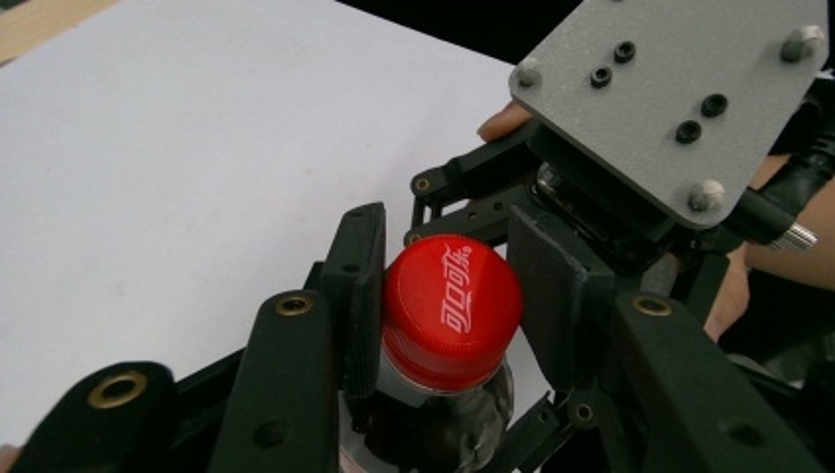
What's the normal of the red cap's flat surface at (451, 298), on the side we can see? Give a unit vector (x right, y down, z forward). [0.15, -0.51, -0.85]
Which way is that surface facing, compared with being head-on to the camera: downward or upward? Upward.
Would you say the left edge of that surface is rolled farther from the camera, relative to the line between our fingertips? No.
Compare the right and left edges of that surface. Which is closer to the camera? The left edge.
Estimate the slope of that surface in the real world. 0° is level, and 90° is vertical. 3°.
